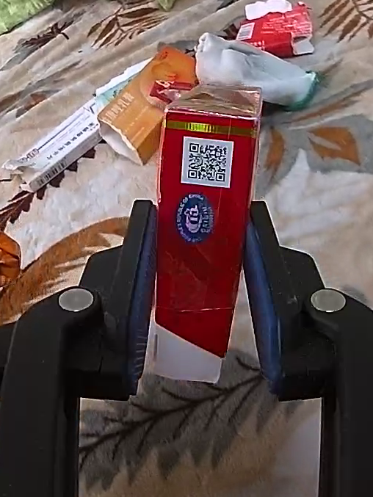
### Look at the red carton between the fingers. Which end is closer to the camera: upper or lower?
Upper.

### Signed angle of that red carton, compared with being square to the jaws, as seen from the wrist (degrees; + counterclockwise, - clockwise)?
-4

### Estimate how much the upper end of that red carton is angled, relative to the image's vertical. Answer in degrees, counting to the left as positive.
-5

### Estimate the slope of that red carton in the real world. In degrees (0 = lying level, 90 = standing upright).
54°.

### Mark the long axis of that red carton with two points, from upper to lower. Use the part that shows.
x=213, y=85 and x=189, y=380

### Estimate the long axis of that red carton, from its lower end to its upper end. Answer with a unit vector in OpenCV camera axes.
x=0.06, y=-0.90, z=-0.42

